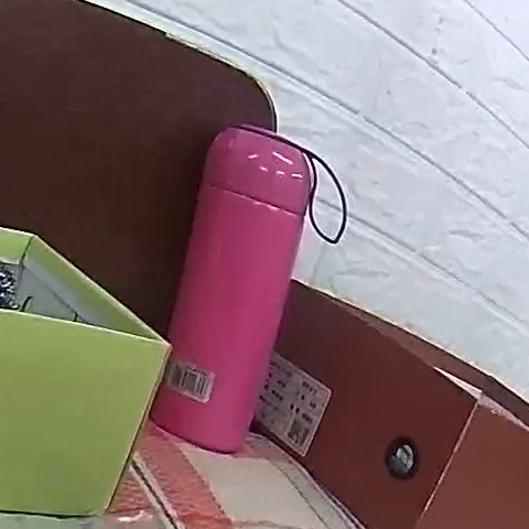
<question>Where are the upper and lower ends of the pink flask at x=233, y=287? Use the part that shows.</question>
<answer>x=264, y=131 and x=194, y=443</answer>
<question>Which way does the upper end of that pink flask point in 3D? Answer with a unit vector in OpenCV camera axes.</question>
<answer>x=0.27, y=-0.96, z=-0.04</answer>
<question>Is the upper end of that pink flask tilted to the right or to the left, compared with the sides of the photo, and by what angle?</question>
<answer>Right by 13°</answer>
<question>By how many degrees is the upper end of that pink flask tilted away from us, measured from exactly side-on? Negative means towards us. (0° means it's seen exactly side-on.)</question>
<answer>-5</answer>
